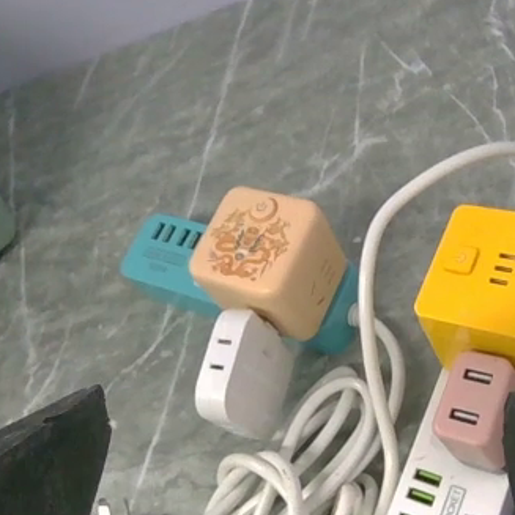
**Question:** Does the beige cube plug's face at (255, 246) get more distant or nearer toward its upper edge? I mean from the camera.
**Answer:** more distant

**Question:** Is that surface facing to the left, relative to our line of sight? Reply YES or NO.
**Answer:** YES

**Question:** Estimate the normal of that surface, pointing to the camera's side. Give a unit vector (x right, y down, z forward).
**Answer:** x=-0.35, y=-0.50, z=-0.79

